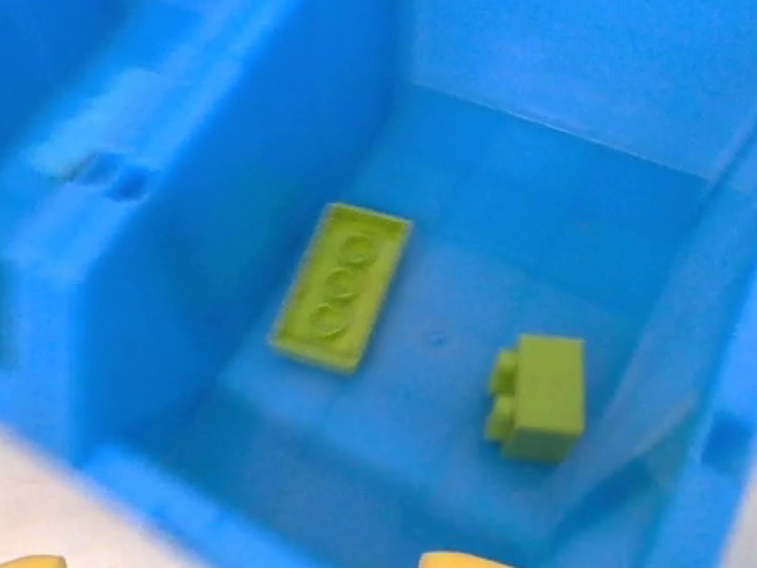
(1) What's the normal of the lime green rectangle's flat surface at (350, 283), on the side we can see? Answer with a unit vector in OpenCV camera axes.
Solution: [0.06, -0.44, -0.90]
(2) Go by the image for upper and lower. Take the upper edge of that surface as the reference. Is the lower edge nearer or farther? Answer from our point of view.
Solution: Nearer
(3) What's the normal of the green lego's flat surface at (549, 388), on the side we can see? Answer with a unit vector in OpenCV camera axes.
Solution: [0.02, -0.39, -0.92]
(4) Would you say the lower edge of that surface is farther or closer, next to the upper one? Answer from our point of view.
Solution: Closer
